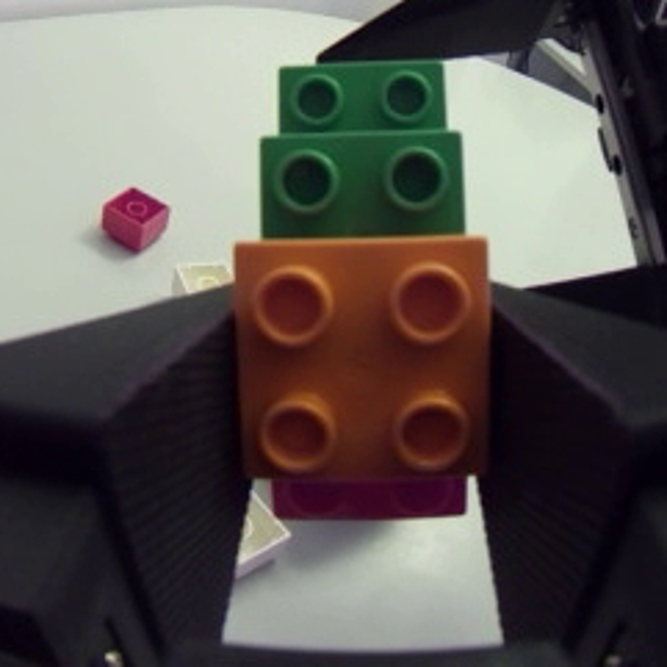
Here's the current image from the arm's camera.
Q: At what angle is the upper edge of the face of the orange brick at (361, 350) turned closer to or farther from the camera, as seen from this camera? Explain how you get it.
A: Normal (right, down, forward): [-0.11, 0.21, -0.97]
Result: closer by 13 degrees
